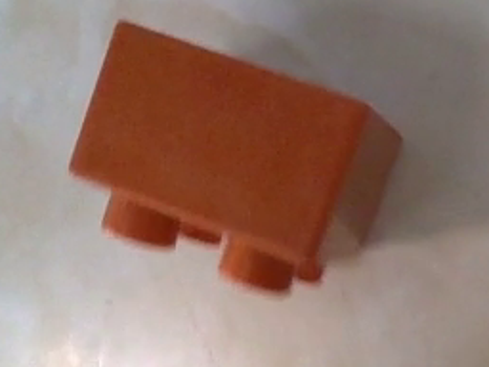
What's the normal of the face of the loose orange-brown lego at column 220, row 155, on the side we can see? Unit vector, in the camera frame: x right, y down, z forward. x=-0.36, y=-0.05, z=-0.93
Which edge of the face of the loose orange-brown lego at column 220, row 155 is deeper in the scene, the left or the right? Left.
